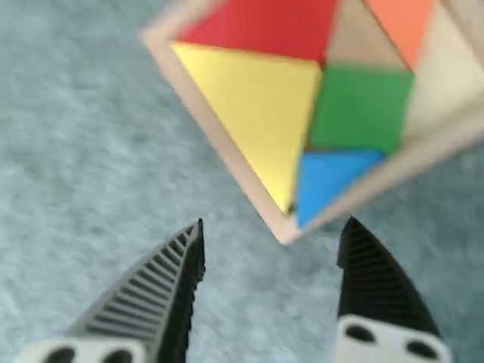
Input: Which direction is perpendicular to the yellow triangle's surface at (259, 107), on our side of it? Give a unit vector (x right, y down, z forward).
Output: x=-0.21, y=0.18, z=-0.96
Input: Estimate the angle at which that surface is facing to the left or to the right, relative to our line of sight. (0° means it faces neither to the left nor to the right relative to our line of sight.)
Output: to the left by 9°
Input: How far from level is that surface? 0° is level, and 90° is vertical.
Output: 1°
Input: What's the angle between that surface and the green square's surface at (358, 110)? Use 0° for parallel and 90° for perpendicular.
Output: 2°
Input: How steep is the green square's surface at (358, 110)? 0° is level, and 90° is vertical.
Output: 2°
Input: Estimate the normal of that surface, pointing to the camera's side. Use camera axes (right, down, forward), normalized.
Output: x=-0.17, y=0.18, z=-0.97
